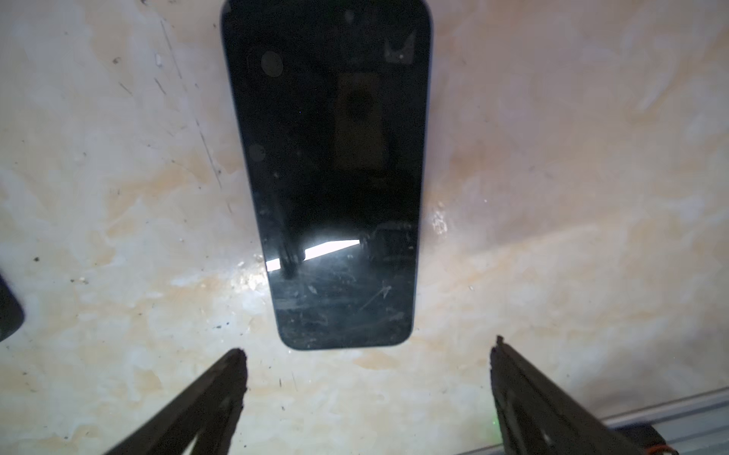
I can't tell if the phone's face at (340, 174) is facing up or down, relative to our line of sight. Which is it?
down
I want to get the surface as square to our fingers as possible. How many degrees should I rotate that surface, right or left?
turn it 1 degree left
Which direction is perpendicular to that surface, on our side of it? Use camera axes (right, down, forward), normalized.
[0.01, 0.40, -0.92]
